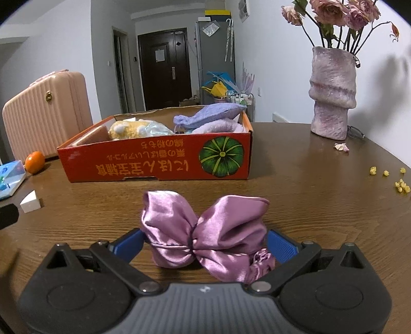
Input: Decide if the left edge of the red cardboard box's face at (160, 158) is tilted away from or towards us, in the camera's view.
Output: Away from us
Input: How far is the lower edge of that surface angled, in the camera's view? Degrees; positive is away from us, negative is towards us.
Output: 30
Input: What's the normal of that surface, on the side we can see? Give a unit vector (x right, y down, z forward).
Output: [-0.07, 0.51, -0.85]
